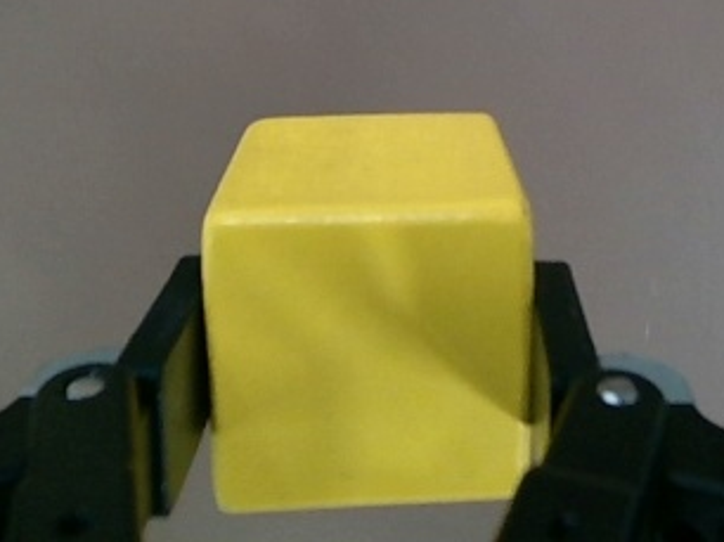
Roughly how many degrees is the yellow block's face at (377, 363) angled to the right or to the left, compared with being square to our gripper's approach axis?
3 deg right
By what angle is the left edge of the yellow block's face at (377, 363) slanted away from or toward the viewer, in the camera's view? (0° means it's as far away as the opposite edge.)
0 deg
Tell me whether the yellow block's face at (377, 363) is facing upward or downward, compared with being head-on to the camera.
Down
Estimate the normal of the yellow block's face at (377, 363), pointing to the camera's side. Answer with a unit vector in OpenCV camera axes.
(-0.01, 0.41, -0.91)
